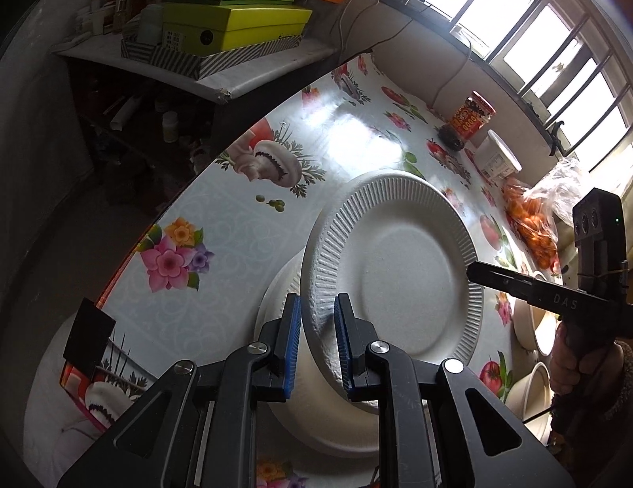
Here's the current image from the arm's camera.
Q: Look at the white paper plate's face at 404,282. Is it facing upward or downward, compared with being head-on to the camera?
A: up
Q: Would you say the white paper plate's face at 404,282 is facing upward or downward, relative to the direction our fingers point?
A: up
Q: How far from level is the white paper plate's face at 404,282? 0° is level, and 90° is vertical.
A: 9 degrees
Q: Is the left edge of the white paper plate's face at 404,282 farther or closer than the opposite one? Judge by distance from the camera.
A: closer
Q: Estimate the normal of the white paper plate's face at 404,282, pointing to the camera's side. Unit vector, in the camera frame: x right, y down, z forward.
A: (0.37, -0.29, -0.88)
